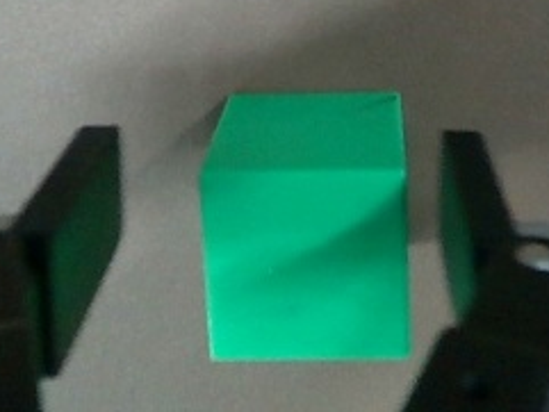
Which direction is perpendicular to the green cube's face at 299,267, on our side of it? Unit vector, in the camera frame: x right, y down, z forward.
(-0.12, 0.41, -0.90)

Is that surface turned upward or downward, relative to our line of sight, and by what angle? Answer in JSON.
{"direction": "down", "degrees": 28}

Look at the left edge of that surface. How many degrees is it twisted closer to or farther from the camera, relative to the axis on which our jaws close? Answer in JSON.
{"direction": "farther", "degrees": 3}

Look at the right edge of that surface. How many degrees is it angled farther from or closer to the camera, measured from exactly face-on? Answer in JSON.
{"direction": "closer", "degrees": 6}

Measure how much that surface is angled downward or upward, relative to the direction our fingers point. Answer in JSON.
{"direction": "up", "degrees": 1}

